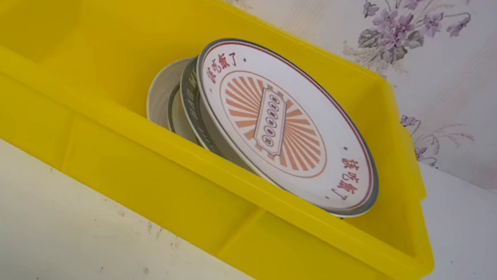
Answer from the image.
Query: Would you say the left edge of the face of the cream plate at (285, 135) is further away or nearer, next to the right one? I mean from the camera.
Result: nearer
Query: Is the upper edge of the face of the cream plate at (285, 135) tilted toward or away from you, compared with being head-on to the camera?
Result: away
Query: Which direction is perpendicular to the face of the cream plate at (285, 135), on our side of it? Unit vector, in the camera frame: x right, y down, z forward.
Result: (0.58, -0.62, -0.53)
